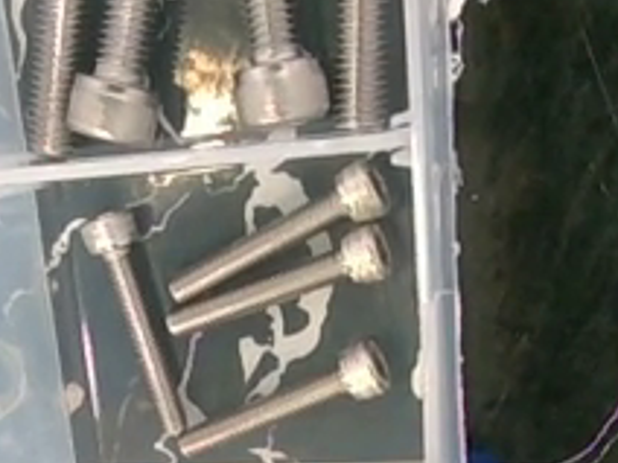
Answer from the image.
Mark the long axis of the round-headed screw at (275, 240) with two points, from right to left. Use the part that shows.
(383, 183) and (170, 295)
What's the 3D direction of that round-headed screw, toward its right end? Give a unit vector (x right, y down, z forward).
[0.86, -0.43, -0.26]
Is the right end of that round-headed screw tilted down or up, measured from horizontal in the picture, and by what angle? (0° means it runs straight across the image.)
28 deg up
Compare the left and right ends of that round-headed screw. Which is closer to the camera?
The right end
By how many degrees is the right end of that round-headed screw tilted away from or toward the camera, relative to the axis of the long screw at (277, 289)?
1 deg away from the camera
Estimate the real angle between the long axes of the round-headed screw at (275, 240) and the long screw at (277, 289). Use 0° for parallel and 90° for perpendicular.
6 deg
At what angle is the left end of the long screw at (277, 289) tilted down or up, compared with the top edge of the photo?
20 deg down
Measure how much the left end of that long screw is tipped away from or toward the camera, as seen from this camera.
19 deg away from the camera
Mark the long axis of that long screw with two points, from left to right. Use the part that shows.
(169, 328) and (387, 249)
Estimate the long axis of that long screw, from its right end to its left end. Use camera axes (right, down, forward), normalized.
[-0.90, 0.33, 0.28]
